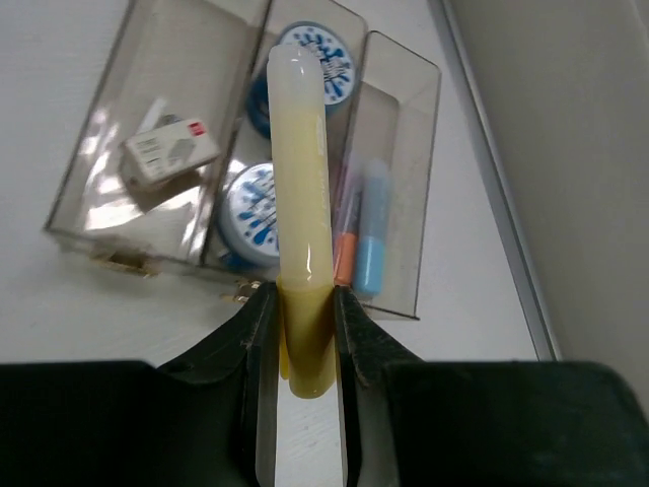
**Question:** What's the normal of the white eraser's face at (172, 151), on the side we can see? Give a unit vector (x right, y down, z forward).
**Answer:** (0.54, -0.21, -0.81)

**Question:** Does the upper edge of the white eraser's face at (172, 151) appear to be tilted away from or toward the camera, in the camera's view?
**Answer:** Away

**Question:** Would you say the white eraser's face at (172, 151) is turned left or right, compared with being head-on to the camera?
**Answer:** Right

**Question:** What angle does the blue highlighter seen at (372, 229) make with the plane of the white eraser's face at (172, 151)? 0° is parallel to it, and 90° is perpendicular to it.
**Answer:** 9 degrees

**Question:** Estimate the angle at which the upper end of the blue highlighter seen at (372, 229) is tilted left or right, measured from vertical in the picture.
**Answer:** Right by 4 degrees

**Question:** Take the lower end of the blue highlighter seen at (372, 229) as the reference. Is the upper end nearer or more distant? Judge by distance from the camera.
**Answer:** More distant

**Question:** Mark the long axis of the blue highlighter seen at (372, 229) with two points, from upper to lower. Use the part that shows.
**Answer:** (377, 158) and (366, 298)

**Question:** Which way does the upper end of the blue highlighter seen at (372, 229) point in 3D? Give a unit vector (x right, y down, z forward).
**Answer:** (0.12, -0.86, 0.49)

